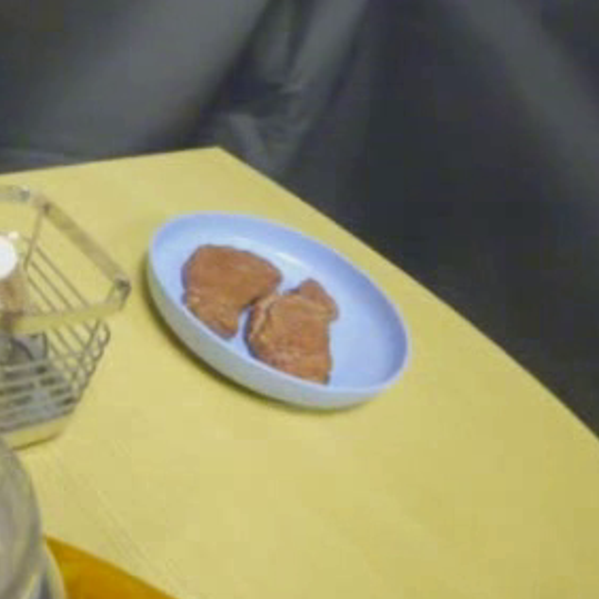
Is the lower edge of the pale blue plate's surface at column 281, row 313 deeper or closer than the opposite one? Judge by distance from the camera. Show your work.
Normal (right, down, forward): (0.50, -0.74, -0.45)
Result: closer
